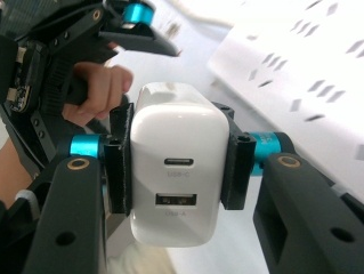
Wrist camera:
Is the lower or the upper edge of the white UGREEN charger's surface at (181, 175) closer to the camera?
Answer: Upper
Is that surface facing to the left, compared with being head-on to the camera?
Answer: No
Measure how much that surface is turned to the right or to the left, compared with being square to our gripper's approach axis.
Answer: 1 deg right
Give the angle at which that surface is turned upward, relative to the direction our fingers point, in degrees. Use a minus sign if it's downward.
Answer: -2
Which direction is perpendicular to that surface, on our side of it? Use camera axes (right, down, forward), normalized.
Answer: x=0.14, y=0.35, z=-0.93
